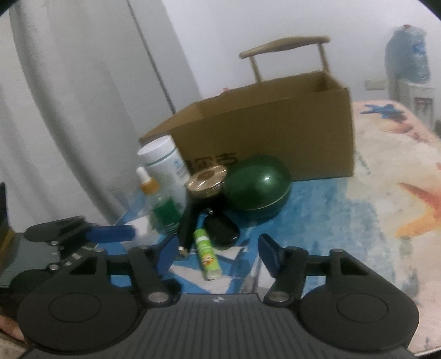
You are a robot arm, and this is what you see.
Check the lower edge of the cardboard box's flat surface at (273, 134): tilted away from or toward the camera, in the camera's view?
Away from the camera.
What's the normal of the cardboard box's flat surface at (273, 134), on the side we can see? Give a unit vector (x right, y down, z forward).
(-0.30, 0.60, -0.74)
